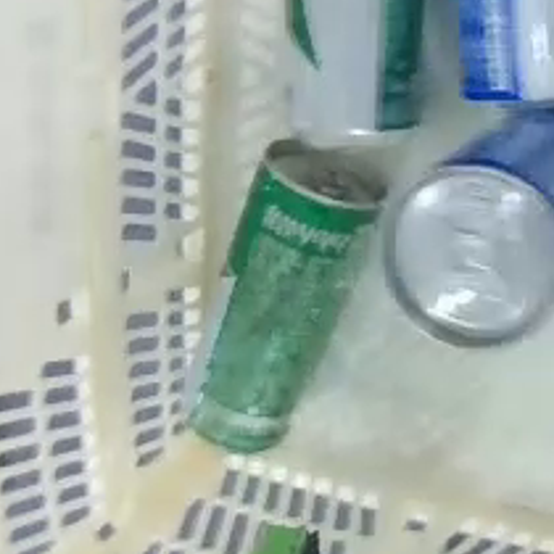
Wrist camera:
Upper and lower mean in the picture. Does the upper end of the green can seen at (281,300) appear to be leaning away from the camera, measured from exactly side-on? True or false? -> False
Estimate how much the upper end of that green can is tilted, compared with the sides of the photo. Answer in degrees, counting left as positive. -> -17
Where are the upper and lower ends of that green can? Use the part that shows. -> (328,150) and (237,451)
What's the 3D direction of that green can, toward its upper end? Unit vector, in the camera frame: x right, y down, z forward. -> x=0.25, y=-0.84, z=-0.47
